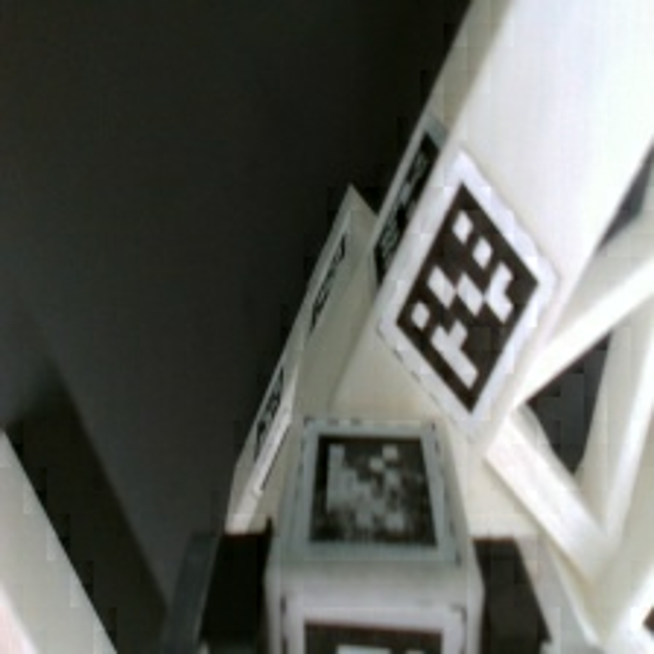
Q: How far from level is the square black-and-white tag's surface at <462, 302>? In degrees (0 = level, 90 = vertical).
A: 0°
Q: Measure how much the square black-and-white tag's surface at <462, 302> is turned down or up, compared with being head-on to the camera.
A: down by 20°
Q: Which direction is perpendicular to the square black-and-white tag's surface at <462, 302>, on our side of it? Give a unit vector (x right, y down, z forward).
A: x=-0.05, y=0.36, z=-0.93
